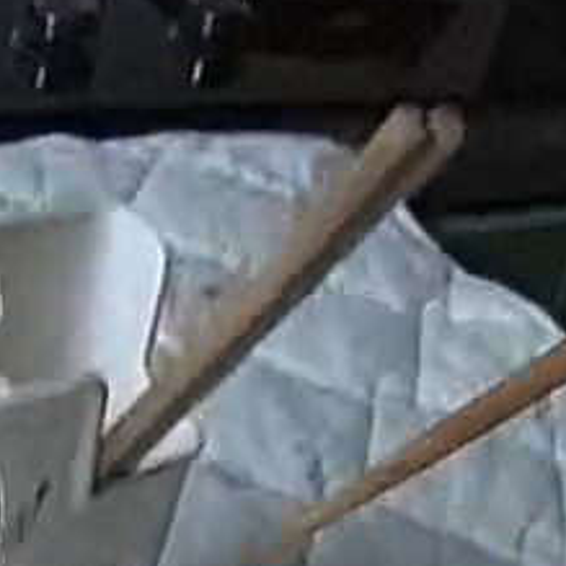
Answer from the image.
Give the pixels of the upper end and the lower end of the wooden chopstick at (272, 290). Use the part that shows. (450, 106) and (91, 471)
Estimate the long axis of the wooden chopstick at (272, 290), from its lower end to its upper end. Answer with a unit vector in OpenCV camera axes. [0.52, -0.53, -0.67]
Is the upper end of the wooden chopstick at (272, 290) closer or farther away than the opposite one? Closer.
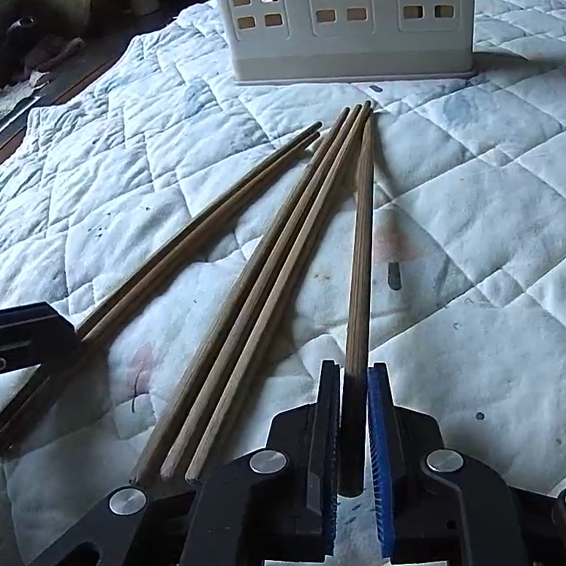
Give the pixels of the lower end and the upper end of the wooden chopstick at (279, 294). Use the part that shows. (194, 483) and (370, 106)
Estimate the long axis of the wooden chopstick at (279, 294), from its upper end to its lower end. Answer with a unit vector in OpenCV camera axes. [-0.35, 0.75, -0.56]
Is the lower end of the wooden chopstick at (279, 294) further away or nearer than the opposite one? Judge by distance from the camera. Nearer.
